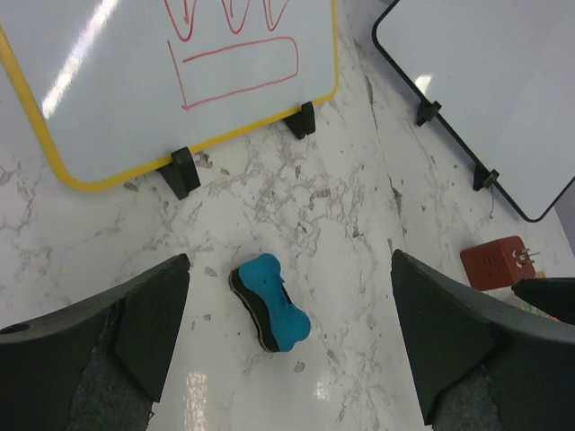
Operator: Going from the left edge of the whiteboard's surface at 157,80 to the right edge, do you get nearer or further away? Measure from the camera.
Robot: further away
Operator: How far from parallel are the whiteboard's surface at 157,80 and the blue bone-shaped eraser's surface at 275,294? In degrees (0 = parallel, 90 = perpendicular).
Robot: 39 deg
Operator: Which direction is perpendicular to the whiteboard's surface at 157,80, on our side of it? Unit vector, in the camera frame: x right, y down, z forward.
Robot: [0.76, 0.21, -0.61]
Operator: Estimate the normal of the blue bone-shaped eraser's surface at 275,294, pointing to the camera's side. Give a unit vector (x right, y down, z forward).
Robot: [0.50, -0.38, -0.78]
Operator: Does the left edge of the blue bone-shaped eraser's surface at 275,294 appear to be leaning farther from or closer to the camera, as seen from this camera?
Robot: closer to the camera
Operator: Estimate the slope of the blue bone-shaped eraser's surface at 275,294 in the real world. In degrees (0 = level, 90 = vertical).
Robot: 3 deg
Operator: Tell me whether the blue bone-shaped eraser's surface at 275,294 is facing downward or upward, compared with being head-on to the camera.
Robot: upward
